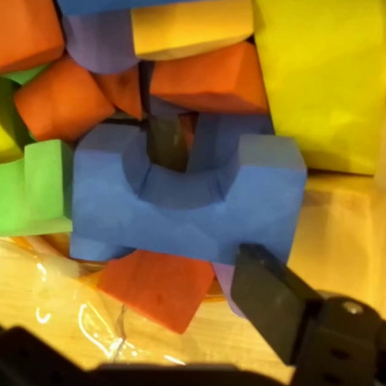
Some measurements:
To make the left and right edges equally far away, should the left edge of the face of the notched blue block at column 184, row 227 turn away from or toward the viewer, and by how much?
turn it toward the viewer by 5 degrees
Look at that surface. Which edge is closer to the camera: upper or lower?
the upper edge
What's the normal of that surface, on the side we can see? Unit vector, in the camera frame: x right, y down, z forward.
x=-0.06, y=0.27, z=-0.96
